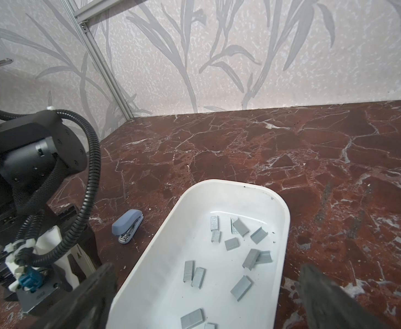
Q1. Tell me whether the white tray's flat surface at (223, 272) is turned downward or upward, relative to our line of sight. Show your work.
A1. Normal (right, down, forward): [-0.30, -0.76, -0.57]
Result: Up.

